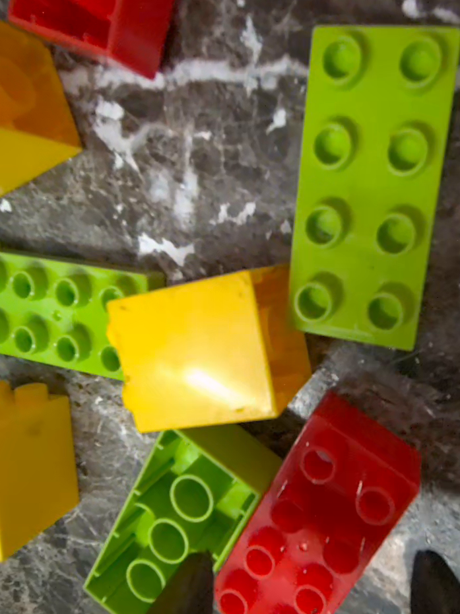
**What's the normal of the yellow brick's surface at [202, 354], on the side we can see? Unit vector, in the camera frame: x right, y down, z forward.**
x=-0.40, y=0.17, z=-0.90

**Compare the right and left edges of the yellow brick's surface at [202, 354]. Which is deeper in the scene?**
Left

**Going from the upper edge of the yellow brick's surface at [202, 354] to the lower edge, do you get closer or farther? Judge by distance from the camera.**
Farther

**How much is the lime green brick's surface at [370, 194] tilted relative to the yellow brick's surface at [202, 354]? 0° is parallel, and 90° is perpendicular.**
2°

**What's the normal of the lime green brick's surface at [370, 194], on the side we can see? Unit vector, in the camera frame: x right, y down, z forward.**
x=-0.43, y=0.14, z=-0.89

